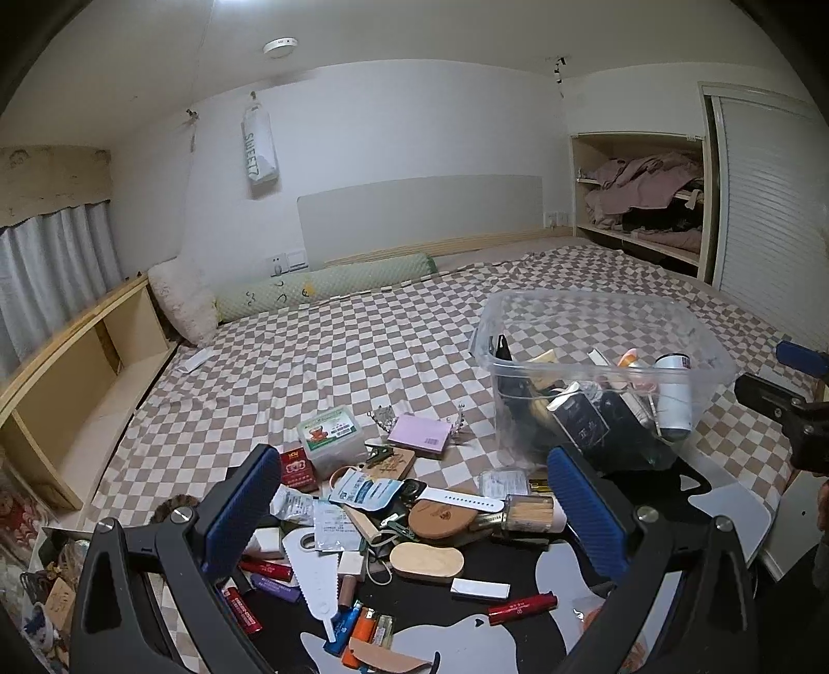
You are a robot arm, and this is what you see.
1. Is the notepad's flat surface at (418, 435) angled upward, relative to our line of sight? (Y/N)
Y
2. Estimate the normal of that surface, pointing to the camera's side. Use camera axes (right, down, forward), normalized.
(-0.10, -0.85, -0.52)
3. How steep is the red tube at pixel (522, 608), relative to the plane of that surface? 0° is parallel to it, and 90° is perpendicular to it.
2 deg
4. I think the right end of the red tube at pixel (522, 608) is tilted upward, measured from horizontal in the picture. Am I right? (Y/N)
Y
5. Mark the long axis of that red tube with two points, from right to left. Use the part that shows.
(556, 597) and (488, 617)
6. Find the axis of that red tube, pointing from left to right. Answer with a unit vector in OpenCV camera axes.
(0.99, -0.17, 0.02)
